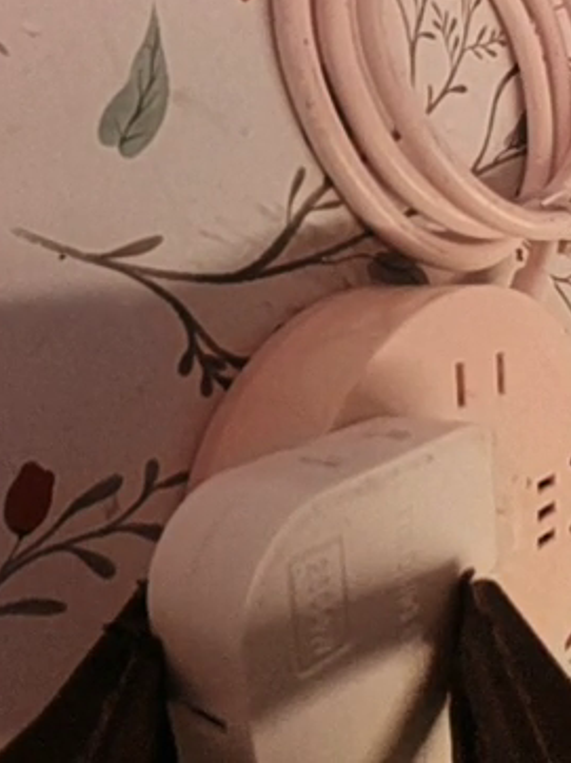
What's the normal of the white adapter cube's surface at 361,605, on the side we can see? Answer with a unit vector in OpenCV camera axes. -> (0.68, 0.06, -0.73)
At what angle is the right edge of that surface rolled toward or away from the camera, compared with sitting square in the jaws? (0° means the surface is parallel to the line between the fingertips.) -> away by 45°
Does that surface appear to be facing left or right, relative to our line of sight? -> right
